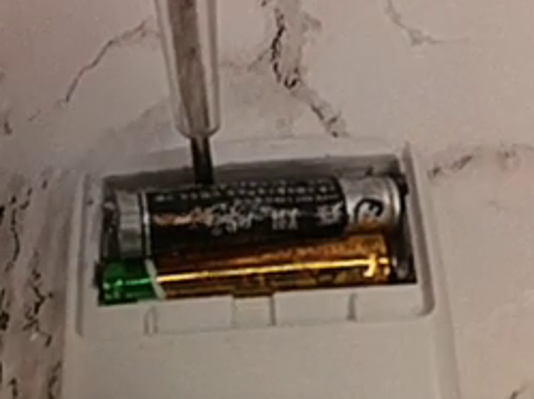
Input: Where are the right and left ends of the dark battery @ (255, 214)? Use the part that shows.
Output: (402, 204) and (109, 229)
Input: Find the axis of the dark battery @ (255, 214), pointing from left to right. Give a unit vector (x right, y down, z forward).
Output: [1.00, -0.08, -0.03]
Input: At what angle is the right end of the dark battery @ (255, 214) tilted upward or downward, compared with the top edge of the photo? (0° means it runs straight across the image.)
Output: Upward by 5 degrees.
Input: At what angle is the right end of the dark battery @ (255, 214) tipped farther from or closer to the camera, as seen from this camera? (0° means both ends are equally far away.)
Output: Closer to the camera by 3 degrees.
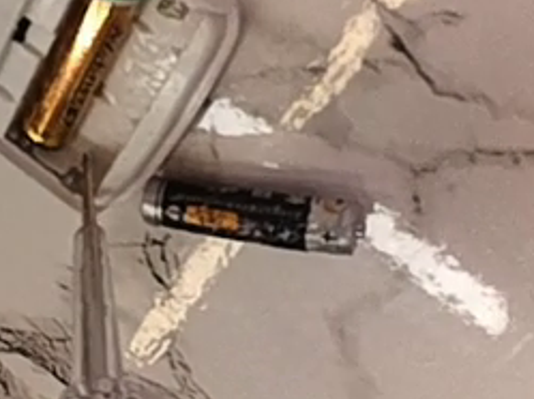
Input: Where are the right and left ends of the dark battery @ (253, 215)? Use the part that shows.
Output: (364, 230) and (143, 198)
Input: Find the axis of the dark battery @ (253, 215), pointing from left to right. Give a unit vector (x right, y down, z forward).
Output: [0.96, 0.13, -0.24]
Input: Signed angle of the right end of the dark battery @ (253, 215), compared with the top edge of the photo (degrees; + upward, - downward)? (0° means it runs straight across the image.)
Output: -8
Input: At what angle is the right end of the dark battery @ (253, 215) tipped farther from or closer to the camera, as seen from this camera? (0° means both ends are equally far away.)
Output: Closer to the camera by 15 degrees.
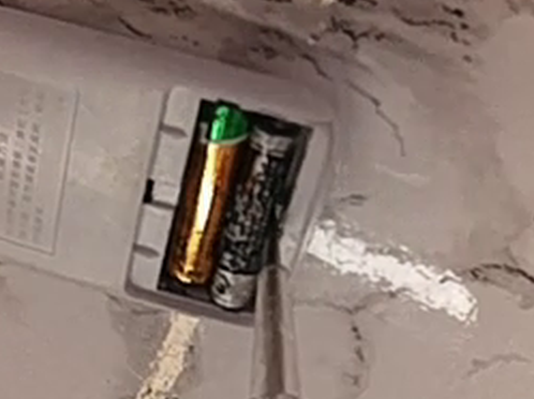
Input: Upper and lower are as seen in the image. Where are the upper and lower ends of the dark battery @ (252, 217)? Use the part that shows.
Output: (279, 126) and (224, 308)
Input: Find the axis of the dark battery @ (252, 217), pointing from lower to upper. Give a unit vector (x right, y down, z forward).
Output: [0.26, -0.86, -0.43]
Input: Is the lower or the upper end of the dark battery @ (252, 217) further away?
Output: The lower end.
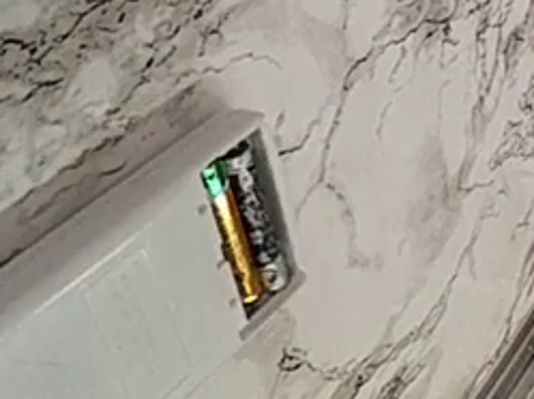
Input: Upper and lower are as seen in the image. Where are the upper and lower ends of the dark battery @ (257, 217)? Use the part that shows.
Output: (233, 145) and (280, 290)
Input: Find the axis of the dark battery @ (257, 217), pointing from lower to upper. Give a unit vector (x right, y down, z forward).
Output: [-0.26, -0.82, -0.51]
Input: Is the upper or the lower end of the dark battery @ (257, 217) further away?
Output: The lower end.
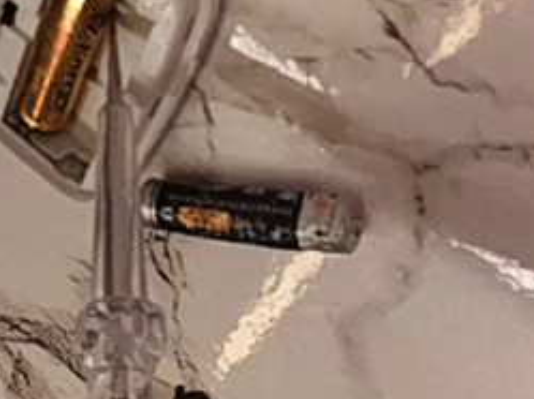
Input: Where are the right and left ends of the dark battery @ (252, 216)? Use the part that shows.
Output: (365, 224) and (141, 205)
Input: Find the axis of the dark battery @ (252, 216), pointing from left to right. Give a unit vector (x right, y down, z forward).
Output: [0.92, 0.07, -0.39]
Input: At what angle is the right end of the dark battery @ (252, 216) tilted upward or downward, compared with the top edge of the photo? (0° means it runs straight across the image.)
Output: Downward by 5 degrees.
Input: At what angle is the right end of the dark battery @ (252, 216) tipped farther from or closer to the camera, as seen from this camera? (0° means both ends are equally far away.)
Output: Closer to the camera by 25 degrees.
